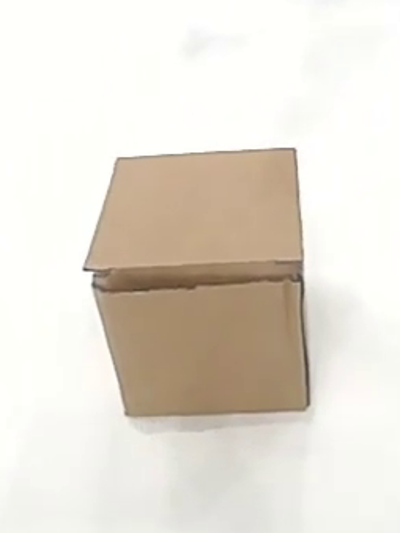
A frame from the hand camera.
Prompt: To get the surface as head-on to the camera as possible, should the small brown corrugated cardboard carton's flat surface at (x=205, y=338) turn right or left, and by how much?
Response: Turn it right by 3°.

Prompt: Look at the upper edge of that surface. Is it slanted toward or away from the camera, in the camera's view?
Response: Toward.

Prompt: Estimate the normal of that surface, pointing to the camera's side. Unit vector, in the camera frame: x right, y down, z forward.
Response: (-0.05, 0.68, -0.74)

